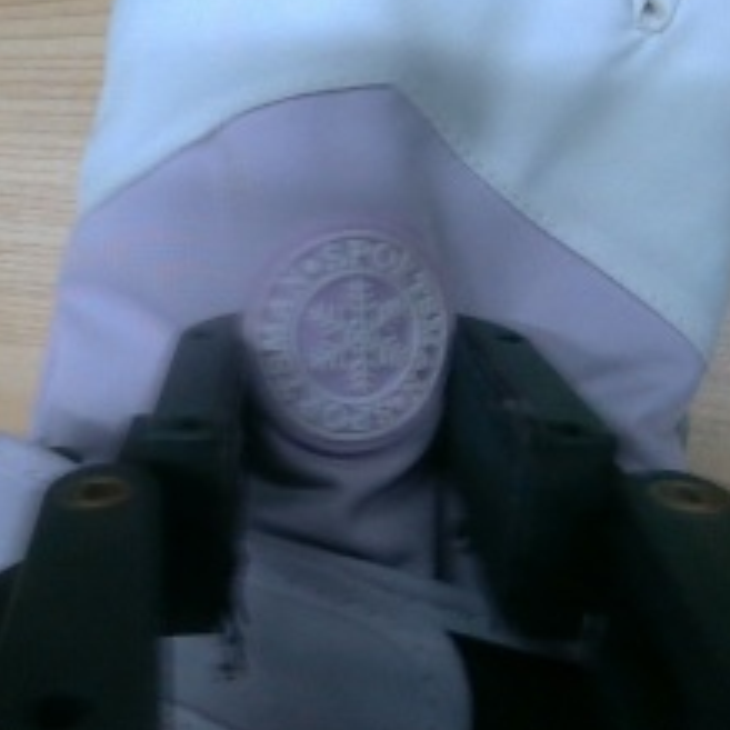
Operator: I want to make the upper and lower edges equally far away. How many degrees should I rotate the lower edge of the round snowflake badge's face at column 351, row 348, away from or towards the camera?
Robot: turn it away from the camera by 7°
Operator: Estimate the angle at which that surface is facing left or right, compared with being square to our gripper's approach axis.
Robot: left by 1°
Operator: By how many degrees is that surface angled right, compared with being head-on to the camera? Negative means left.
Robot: 5
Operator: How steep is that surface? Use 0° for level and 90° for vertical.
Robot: 13°
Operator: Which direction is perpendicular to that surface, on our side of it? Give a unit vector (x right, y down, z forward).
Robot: x=0.11, y=-0.10, z=-0.99
